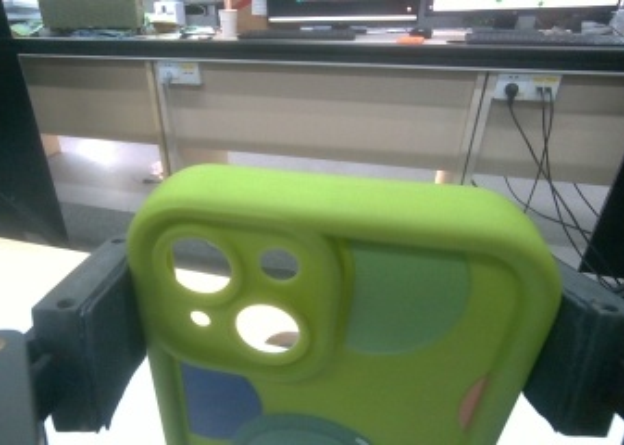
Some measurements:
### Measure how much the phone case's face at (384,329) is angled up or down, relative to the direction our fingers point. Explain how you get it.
Normal (right, down, forward): x=-0.09, y=0.39, z=-0.92
Fingers: x=-0.09, y=-0.31, z=0.95
Result: 5° down

